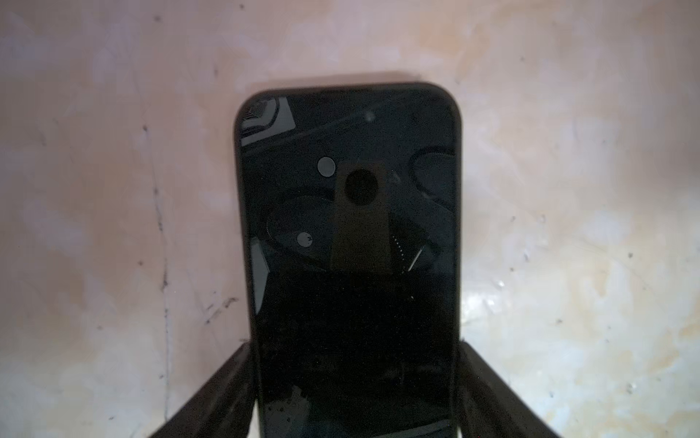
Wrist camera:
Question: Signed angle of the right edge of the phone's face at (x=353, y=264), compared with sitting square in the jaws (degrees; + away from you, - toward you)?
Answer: 1

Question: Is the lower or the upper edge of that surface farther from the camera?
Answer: The lower edge.

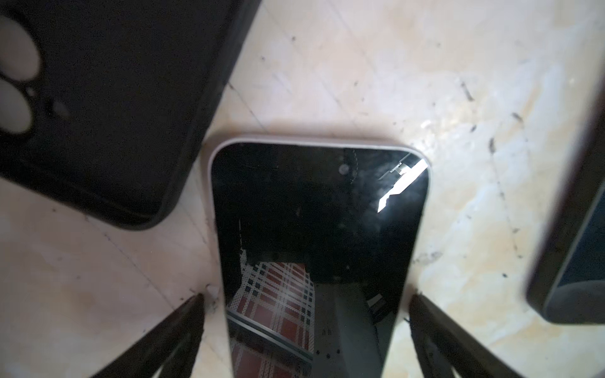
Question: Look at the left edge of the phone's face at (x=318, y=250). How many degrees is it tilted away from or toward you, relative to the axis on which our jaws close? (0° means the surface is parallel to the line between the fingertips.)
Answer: Away from me by 1°.

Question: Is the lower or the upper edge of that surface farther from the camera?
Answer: The lower edge.

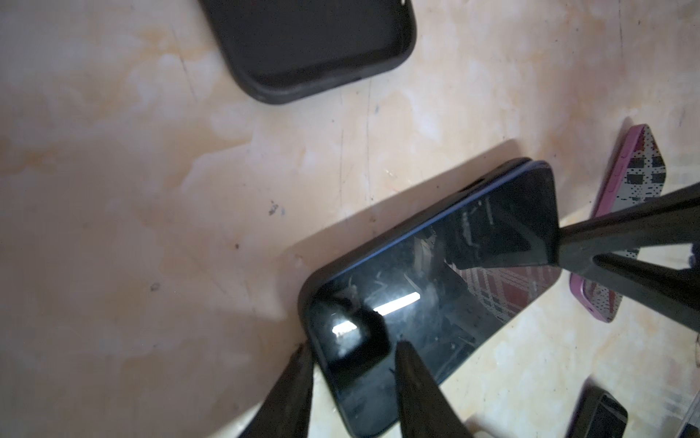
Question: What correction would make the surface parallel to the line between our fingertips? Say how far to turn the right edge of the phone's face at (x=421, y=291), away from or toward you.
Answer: Turn it toward me by 23°.

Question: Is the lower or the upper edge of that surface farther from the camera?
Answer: The lower edge.

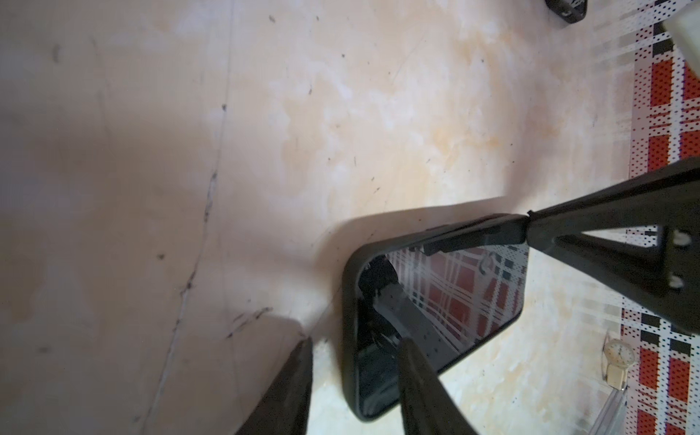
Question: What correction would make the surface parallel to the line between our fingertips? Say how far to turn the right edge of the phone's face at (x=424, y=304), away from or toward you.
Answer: Turn it toward me by 33°.

